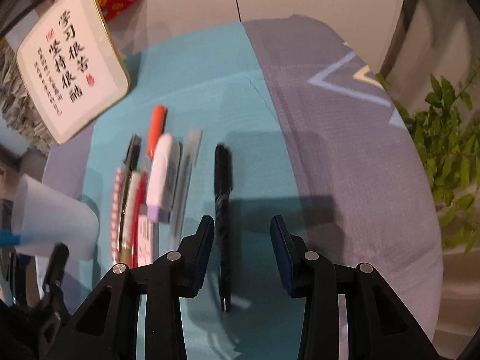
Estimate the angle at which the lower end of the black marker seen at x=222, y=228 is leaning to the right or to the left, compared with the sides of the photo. Right by 1°
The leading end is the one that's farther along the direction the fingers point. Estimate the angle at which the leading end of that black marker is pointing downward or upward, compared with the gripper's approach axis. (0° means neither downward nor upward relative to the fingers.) Up by 53°
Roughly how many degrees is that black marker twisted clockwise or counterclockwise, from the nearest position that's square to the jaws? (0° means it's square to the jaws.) CCW by 3°
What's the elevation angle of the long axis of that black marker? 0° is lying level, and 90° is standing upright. 0°
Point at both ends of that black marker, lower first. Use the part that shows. x=225, y=311 and x=222, y=144
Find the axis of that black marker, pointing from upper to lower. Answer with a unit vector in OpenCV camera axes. [0.03, 0.94, -0.34]
